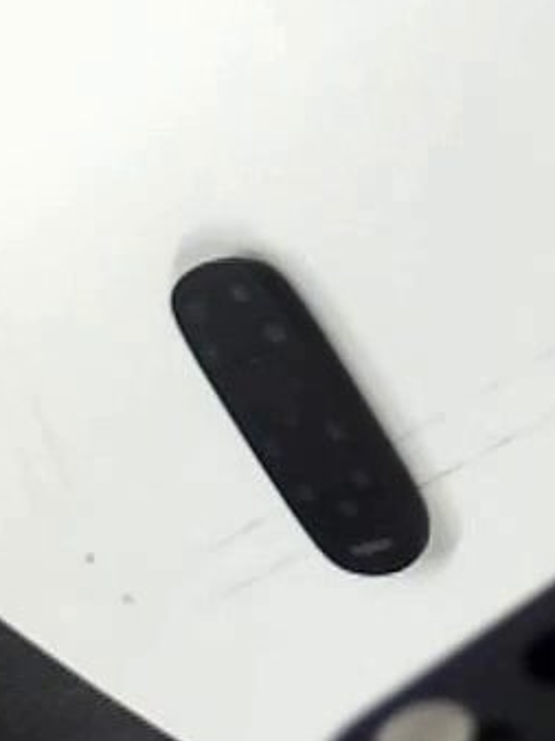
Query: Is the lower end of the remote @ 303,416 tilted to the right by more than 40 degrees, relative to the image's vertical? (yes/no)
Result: No.
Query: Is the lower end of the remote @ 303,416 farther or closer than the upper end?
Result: Farther.
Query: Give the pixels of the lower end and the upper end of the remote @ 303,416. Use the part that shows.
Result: 399,572 and 207,260
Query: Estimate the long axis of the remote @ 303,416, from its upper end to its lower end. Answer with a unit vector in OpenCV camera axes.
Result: x=0.50, y=0.84, z=0.20
